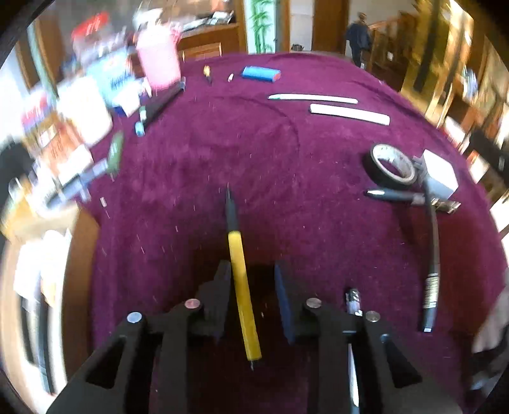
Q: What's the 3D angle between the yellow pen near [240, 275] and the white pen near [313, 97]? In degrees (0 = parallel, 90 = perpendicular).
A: 81°.
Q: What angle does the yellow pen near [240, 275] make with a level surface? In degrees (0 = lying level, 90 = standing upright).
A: 2°.
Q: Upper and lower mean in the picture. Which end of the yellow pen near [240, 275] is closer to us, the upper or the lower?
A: The lower end.
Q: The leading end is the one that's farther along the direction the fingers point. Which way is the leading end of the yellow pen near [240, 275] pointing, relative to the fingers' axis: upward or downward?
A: Upward.
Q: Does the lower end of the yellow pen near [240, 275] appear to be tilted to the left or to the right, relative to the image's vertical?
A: To the right.
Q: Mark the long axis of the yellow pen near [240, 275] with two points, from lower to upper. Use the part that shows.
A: [255, 361] and [228, 187]
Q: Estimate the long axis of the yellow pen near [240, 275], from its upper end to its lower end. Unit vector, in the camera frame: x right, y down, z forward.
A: (0.17, 0.80, -0.57)
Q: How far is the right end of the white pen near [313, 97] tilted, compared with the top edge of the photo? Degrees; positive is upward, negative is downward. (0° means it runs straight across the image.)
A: -3
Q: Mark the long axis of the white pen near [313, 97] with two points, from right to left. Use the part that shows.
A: [358, 102] and [267, 97]
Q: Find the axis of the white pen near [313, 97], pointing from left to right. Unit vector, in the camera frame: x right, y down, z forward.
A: (1.00, -0.06, -0.04)
